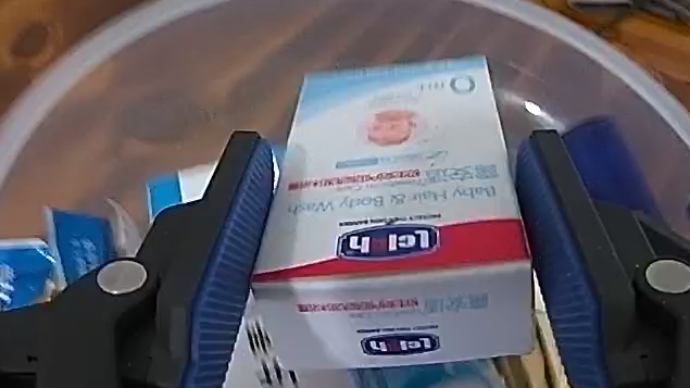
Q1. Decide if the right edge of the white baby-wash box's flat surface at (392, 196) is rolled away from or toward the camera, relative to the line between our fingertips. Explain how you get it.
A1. Normal (right, down, forward): x=-0.21, y=-0.74, z=-0.64
Line between the fingertips: x=1.00, y=0.01, z=-0.05
Result: Toward.

